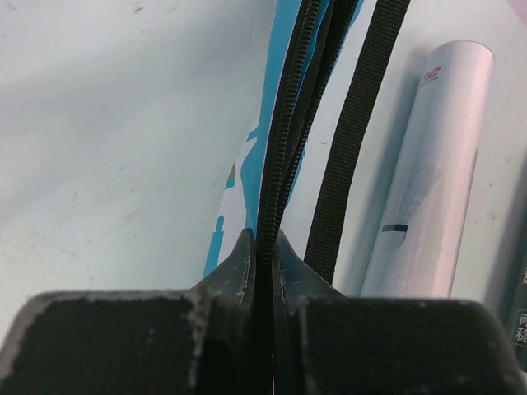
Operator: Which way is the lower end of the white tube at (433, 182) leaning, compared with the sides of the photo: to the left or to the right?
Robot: To the left
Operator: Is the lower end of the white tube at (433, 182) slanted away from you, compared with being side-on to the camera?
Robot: Nope
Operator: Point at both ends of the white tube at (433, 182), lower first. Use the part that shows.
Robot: (406, 310) and (462, 40)
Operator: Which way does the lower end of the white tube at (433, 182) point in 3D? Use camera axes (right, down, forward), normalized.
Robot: x=-0.34, y=0.90, z=-0.28
